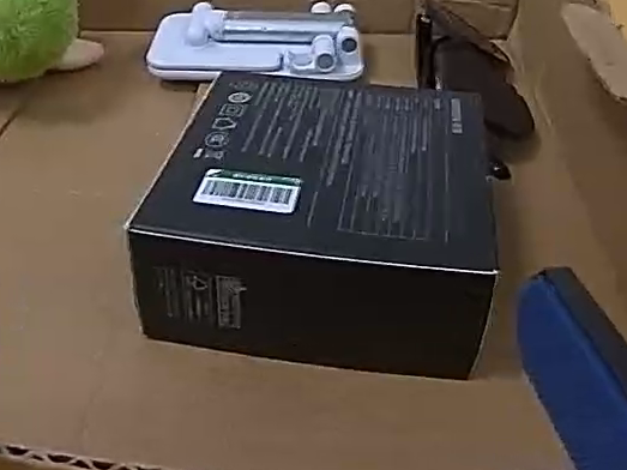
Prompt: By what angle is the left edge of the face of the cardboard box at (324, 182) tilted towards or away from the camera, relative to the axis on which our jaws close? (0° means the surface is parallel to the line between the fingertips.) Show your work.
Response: Normal (right, down, forward): x=0.03, y=-0.77, z=-0.64
Line between the fingertips: x=1.00, y=-0.01, z=0.09
Result: Away from the camera by 1°

